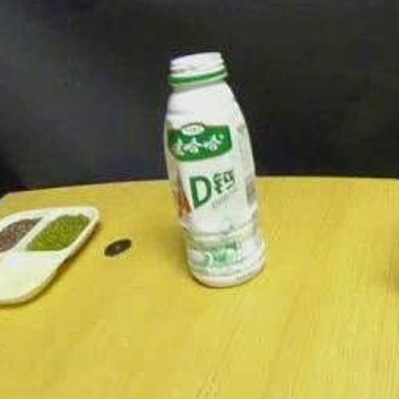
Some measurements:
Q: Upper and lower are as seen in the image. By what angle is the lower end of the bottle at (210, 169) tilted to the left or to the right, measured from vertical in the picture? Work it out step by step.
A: Ends: lower (232, 284); upper (196, 53)
Result: To the right by 9 degrees.
